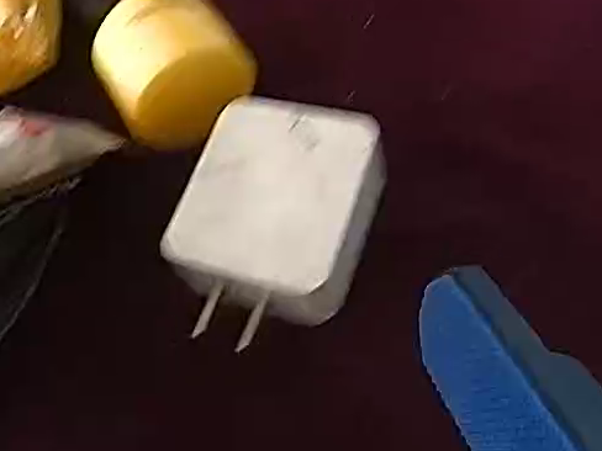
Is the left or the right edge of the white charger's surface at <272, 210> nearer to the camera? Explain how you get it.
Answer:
Normal (right, down, forward): [-0.19, -0.42, -0.89]
Result: right
